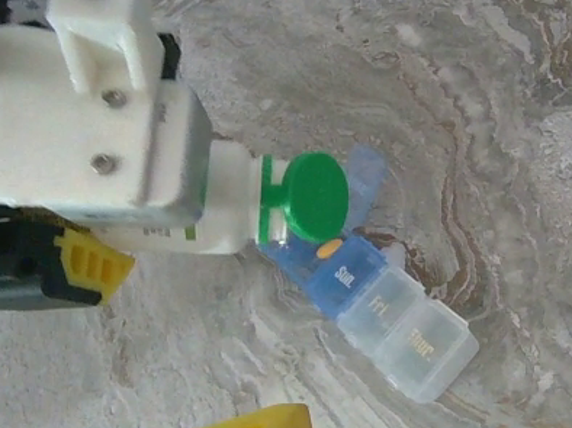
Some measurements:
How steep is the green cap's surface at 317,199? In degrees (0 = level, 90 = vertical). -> 74 degrees
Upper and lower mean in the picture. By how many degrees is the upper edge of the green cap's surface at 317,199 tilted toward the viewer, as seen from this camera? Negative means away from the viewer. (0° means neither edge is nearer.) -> -4
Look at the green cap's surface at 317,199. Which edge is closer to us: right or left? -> Left
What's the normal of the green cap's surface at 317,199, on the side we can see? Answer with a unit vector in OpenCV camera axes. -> (0.58, -0.03, -0.82)
